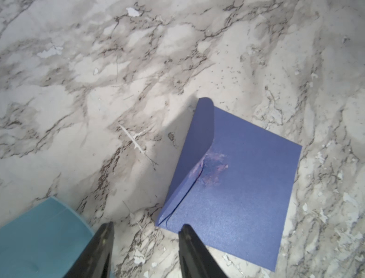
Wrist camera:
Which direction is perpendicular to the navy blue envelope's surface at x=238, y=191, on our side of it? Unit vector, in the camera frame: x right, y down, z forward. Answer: [0.34, -0.13, -0.93]
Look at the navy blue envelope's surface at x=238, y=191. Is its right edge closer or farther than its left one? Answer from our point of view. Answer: Farther.
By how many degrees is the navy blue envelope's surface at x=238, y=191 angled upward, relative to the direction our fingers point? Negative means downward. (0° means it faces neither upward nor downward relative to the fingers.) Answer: 34
